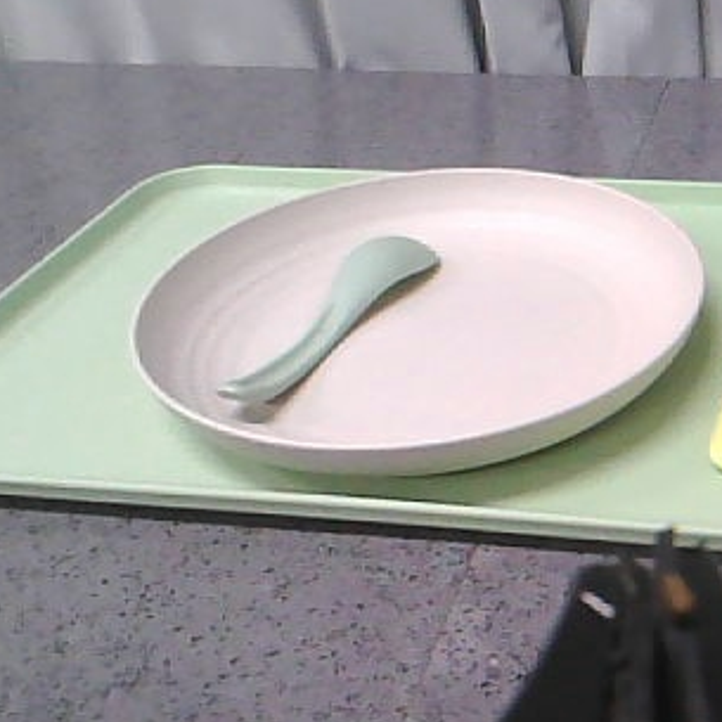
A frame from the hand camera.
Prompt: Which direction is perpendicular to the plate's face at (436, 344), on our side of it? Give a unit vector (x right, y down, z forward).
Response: x=-0.15, y=-0.84, z=-0.53

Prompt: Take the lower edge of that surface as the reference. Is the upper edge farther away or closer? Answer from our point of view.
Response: farther away

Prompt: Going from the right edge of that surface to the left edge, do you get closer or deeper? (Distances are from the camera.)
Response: deeper

